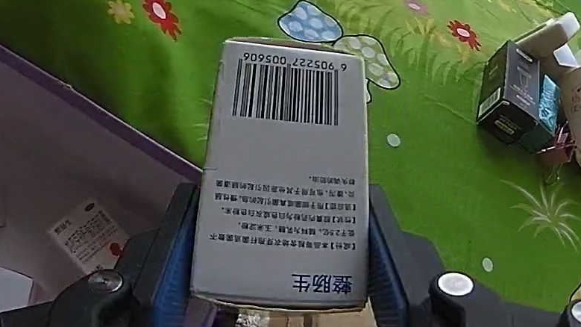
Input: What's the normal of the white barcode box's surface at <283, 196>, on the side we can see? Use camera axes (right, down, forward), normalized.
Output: x=0.14, y=-0.25, z=-0.96
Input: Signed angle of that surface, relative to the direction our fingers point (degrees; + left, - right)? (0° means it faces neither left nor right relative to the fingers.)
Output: -8
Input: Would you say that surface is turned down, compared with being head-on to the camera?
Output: no
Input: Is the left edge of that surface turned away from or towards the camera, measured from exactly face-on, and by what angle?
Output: towards the camera by 8°
